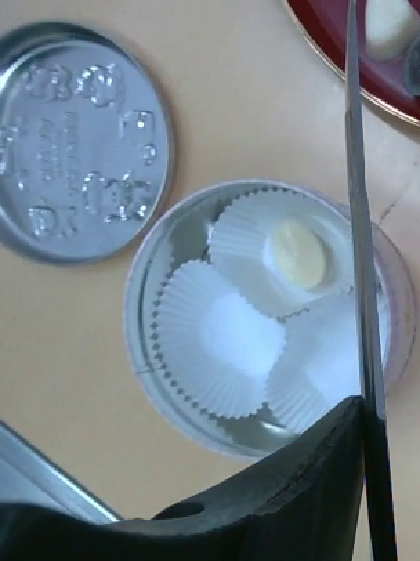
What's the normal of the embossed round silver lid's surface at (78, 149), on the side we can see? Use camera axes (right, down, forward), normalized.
x=-0.51, y=0.03, z=-0.86
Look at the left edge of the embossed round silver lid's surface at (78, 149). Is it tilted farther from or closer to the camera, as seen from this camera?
Farther
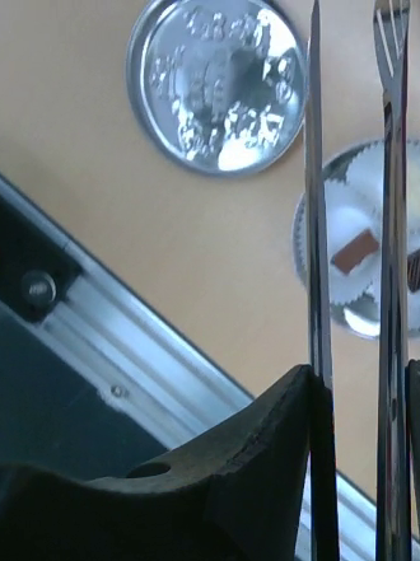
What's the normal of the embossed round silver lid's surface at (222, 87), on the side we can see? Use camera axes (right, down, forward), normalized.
x=-0.37, y=0.18, z=-0.91
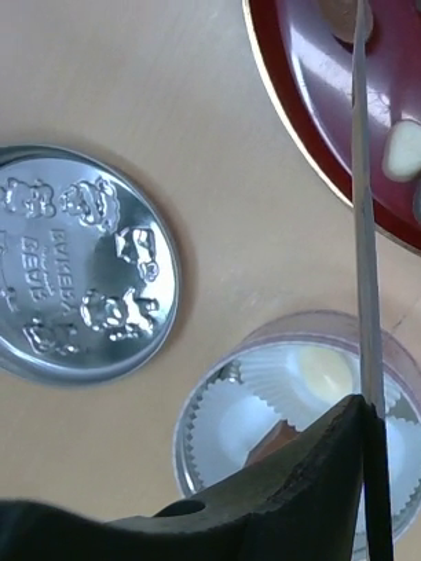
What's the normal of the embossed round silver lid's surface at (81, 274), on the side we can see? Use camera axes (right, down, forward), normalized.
x=-0.35, y=0.18, z=-0.92
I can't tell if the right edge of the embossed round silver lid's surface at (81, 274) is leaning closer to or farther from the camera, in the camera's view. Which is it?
Closer
